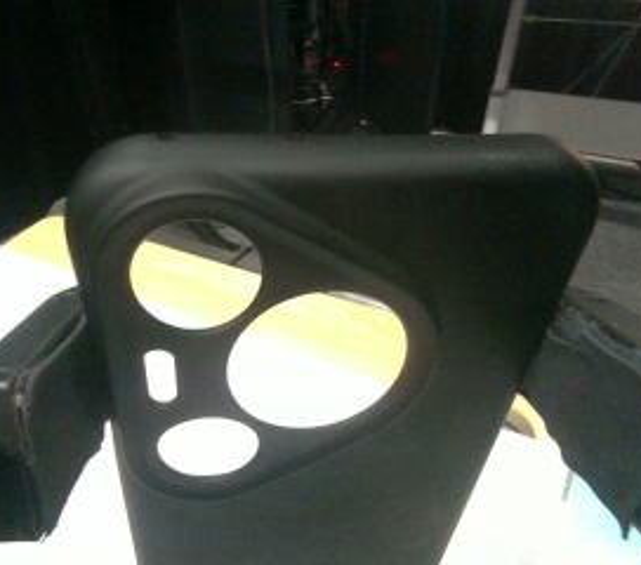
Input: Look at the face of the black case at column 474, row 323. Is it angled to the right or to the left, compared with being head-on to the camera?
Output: Right
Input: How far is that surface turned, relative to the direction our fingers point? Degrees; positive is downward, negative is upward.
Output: 9
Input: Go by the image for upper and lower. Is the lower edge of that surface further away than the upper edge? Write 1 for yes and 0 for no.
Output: 1
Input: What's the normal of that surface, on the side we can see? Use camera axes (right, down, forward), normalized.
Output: (0.17, 0.45, -0.88)
